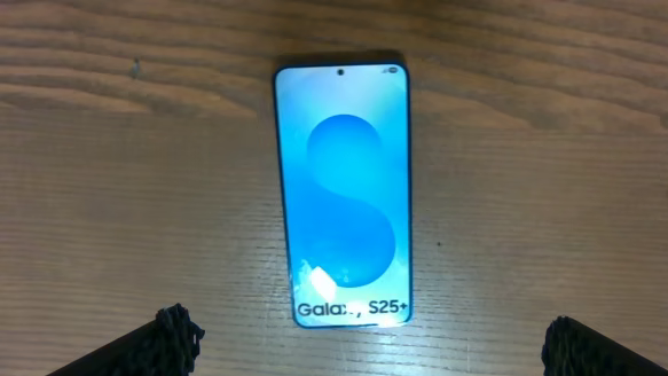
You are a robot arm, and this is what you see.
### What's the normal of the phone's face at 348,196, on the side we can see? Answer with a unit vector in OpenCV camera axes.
x=-0.07, y=0.17, z=-0.98

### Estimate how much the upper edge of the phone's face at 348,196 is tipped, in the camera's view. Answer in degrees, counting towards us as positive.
11

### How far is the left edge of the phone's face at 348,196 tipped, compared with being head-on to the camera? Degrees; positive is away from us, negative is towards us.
2

